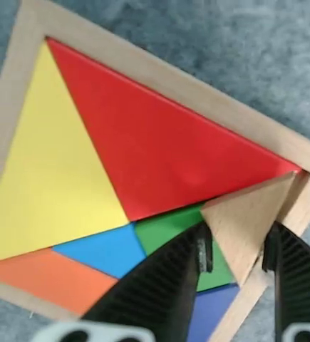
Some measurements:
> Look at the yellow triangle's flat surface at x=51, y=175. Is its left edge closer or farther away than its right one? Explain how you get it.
Normal (right, down, forward): [-0.26, 0.30, -0.92]
Result: farther away
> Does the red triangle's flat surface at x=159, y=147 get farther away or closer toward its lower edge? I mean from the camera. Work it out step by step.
Normal (right, down, forward): [-0.25, 0.30, -0.92]
Result: farther away
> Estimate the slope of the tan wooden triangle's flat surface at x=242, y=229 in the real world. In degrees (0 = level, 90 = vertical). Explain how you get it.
Normal (right, down, forward): [-0.27, 0.37, -0.89]
Up: [-0.26, 0.31, -0.92]
Result: 4°
